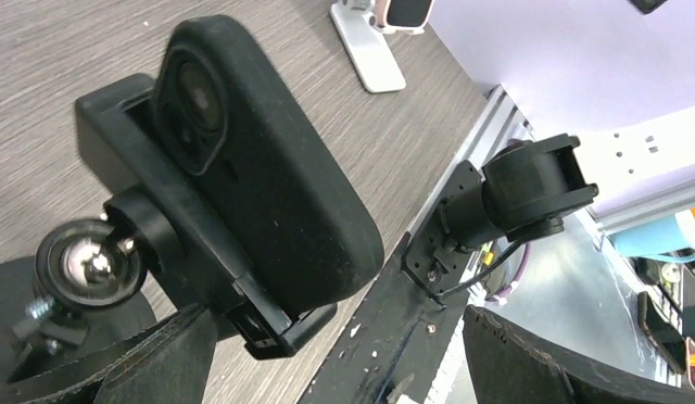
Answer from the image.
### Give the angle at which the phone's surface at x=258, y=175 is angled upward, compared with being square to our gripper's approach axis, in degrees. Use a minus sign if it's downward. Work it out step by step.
Normal (right, down, forward): (-0.47, 0.48, -0.74)
Fingers: (-0.01, -0.67, 0.74)
Result: 9

